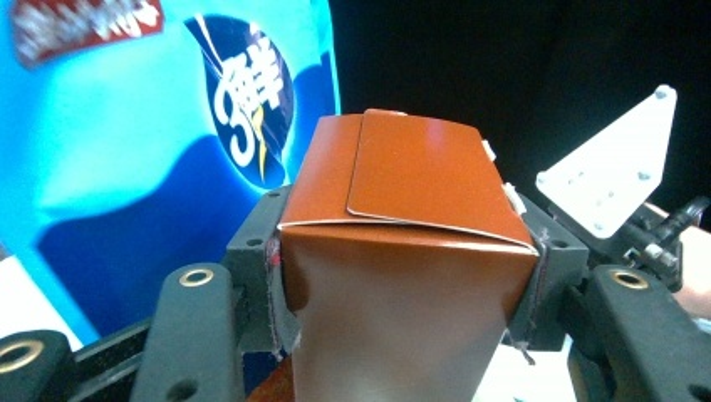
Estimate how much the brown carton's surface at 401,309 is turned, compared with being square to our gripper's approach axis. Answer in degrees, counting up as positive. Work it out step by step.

Normal (right, down, forward): x=-0.06, y=0.52, z=-0.85
Fingers: x=0.00, y=-0.30, z=0.95
Result: -14

